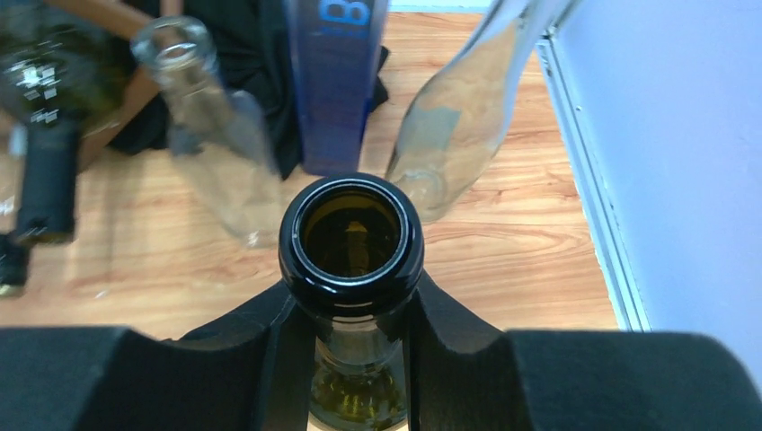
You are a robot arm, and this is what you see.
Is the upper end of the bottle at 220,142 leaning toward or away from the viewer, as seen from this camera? Toward
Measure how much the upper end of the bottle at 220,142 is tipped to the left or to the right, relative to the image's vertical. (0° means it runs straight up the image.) Left by 26°
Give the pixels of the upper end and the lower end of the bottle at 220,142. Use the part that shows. 160,18 and 271,246
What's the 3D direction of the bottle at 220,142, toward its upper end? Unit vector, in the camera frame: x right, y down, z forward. x=0.08, y=-0.43, z=-0.90
